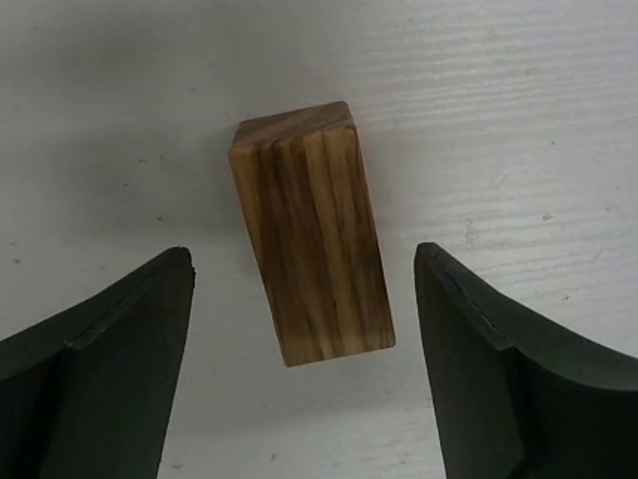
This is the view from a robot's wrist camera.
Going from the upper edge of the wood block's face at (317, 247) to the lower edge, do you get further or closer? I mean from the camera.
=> further
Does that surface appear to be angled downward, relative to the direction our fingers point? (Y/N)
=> N
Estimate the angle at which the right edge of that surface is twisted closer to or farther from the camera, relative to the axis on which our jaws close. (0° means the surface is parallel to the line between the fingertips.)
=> 2° farther
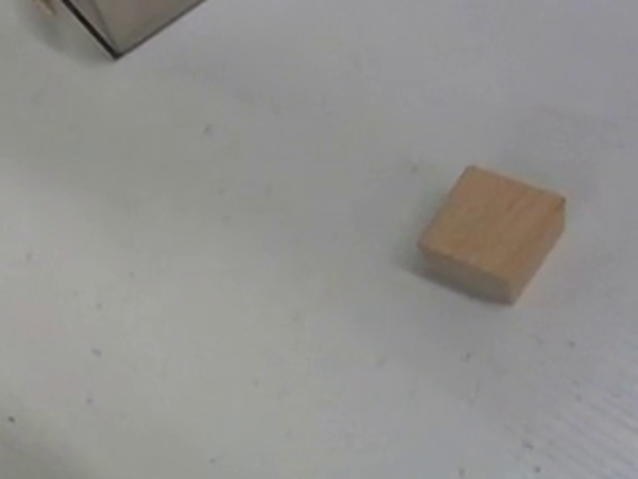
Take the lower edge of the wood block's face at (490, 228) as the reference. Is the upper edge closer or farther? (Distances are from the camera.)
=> farther
